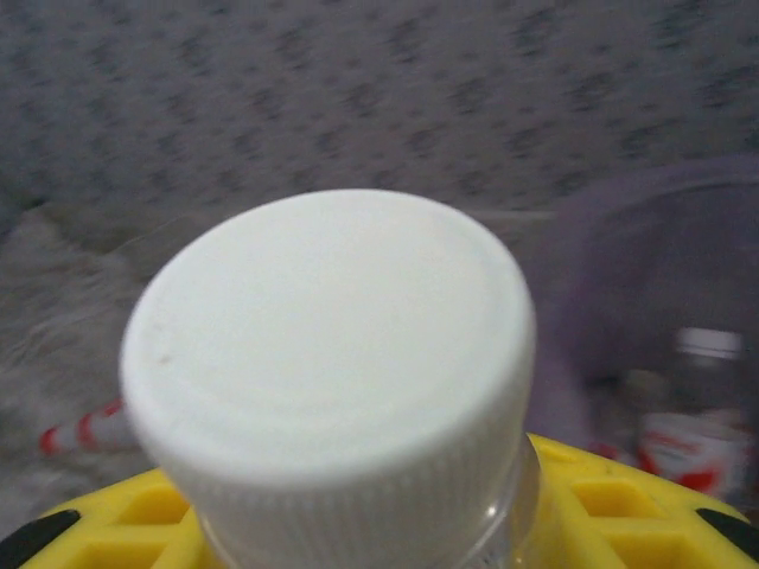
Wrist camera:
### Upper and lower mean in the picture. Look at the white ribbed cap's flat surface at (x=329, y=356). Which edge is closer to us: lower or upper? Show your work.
Normal (right, down, forward): x=-0.06, y=-0.66, z=-0.75
Result: The lower edge.

